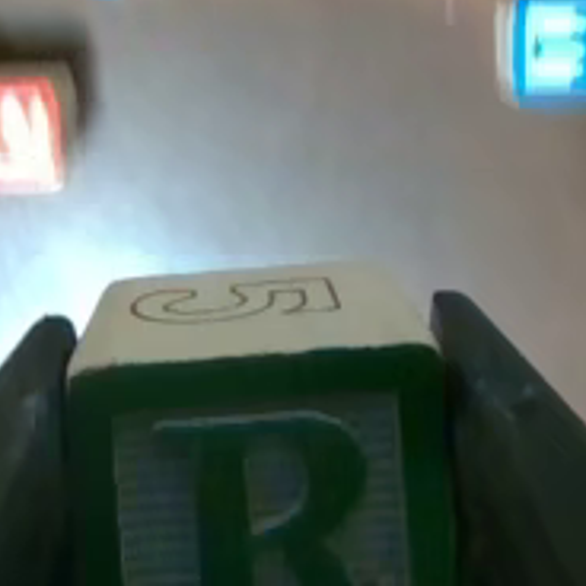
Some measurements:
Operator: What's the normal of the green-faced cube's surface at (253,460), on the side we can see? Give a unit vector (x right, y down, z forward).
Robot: x=0.05, y=0.20, z=-0.98
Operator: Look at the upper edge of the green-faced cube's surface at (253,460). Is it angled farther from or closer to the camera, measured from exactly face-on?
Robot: Closer to the camera
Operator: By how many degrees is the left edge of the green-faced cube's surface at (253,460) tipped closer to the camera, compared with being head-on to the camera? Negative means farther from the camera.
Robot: 1
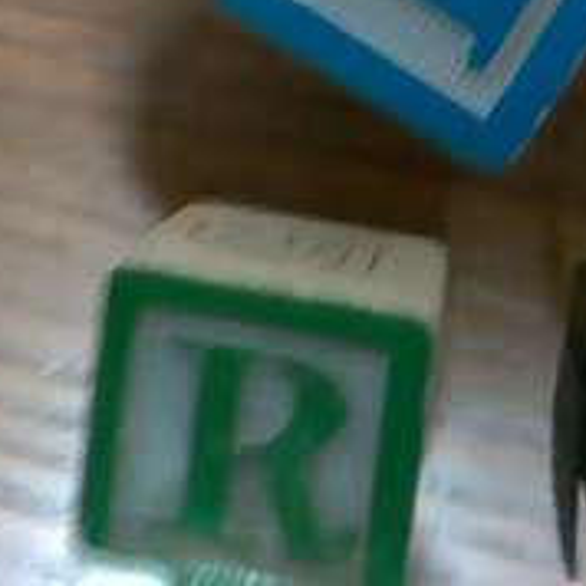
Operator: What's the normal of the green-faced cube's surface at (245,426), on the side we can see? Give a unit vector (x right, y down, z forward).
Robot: x=-0.15, y=0.24, z=-0.96
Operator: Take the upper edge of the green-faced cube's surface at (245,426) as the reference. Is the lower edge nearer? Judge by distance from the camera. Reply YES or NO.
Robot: NO
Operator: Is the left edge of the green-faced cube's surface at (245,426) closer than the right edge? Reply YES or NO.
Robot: NO
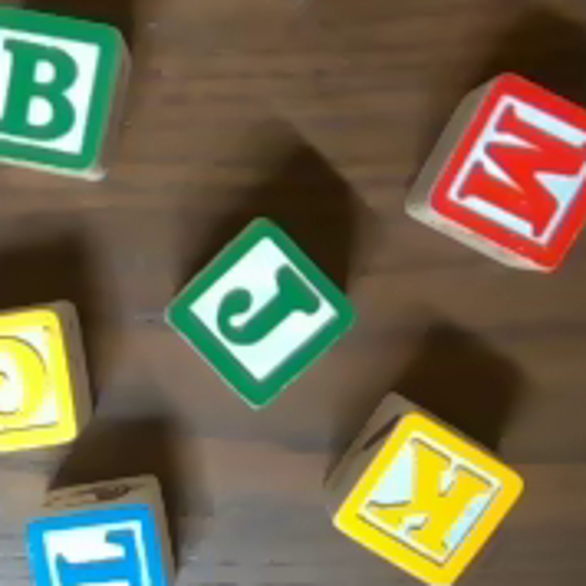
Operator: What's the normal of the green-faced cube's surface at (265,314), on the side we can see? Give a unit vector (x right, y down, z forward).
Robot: x=0.05, y=0.04, z=-1.00
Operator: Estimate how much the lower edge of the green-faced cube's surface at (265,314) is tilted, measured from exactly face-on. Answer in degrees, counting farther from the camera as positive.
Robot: 3
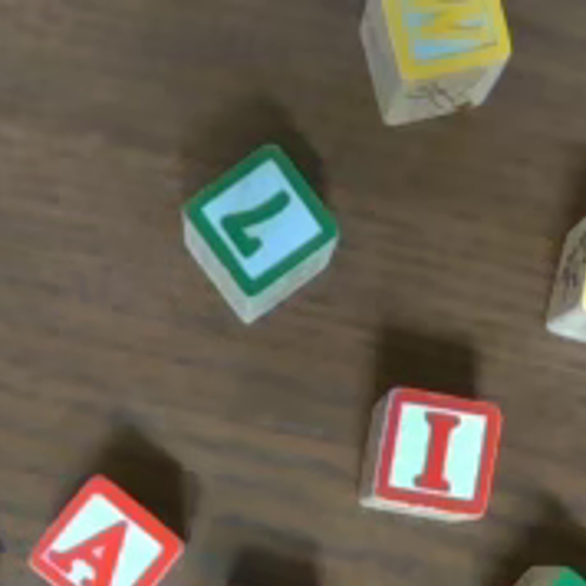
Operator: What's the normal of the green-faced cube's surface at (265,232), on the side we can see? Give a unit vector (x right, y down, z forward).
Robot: x=0.04, y=-0.23, z=-0.97
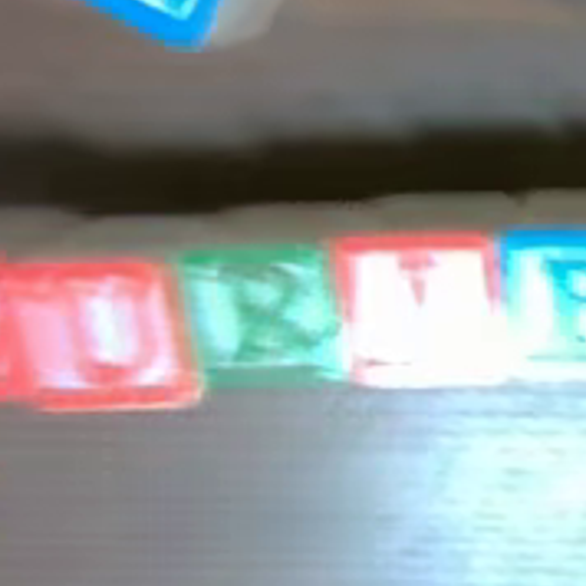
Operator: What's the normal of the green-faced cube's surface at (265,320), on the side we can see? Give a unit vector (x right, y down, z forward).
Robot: x=-0.34, y=0.32, z=-0.88
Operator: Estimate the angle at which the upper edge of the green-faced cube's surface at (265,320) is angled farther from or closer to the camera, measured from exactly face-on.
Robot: 22 deg closer to the camera
